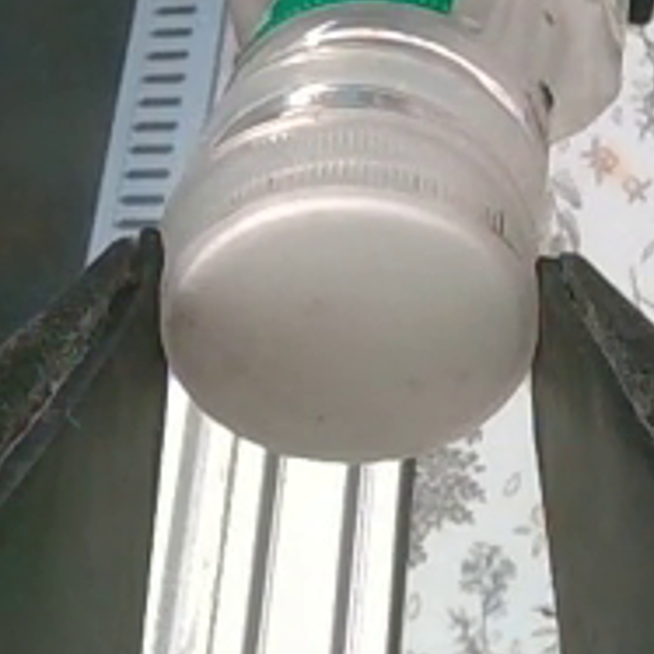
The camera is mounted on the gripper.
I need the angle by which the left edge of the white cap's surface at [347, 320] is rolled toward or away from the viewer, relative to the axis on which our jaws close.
Away from the viewer by 1°
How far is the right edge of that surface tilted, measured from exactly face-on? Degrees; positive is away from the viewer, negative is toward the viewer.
-3
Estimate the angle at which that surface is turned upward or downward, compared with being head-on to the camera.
Downward by 40°
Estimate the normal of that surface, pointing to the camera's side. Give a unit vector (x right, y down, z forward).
[-0.05, 0.64, -0.76]
